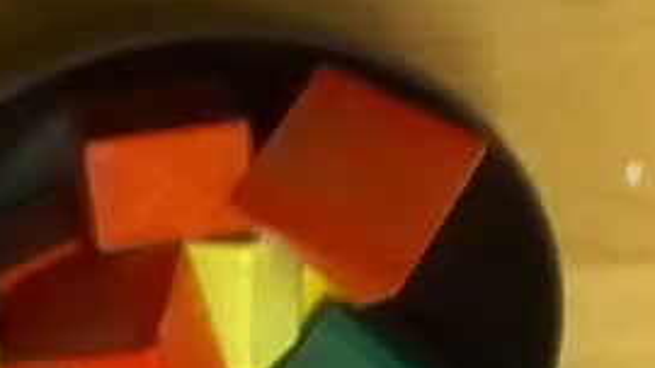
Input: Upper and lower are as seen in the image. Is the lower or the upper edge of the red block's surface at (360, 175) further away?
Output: upper
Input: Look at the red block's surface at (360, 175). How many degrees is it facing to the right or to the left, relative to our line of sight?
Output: 15° left
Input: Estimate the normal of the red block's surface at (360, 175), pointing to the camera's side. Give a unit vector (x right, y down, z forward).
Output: x=-0.25, y=-0.41, z=-0.87
